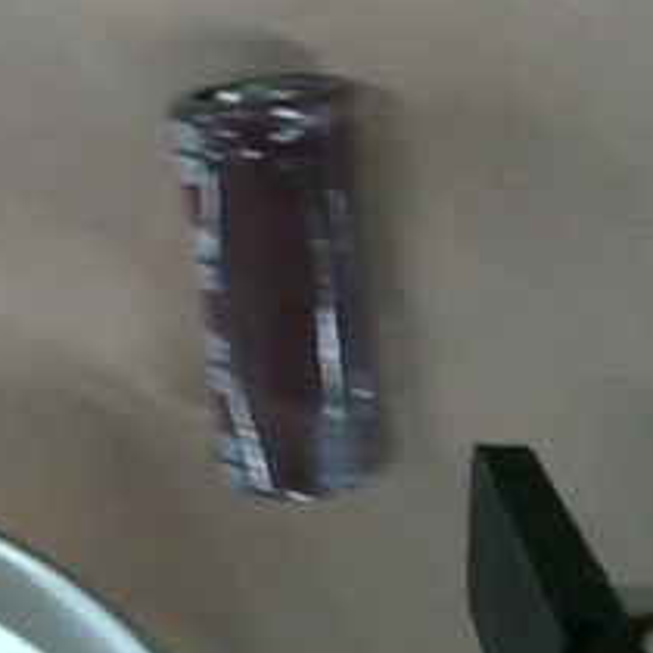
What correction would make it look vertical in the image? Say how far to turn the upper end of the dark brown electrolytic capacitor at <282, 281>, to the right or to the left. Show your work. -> Ends: upper <252, 79>; lower <315, 496>
Result: turn it right by 9 degrees
